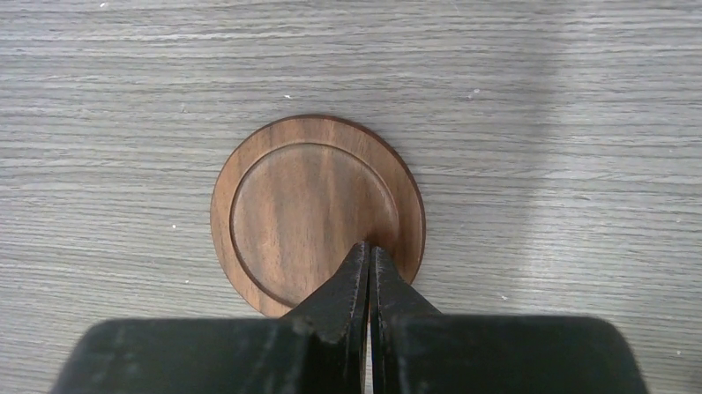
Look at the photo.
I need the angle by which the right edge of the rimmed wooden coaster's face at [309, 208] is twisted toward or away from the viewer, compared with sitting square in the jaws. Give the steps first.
Normal (right, down, forward): (-0.21, 0.14, -0.97)
Line between the fingertips: (1.00, 0.00, -0.06)
Result: 8 deg toward the viewer
